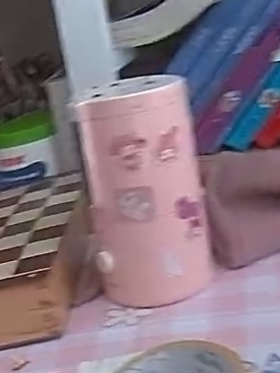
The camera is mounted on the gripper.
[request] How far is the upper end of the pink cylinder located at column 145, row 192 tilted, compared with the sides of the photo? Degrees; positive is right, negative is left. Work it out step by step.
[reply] Ends: upper column 130, row 79; lower column 162, row 306
Result: -8
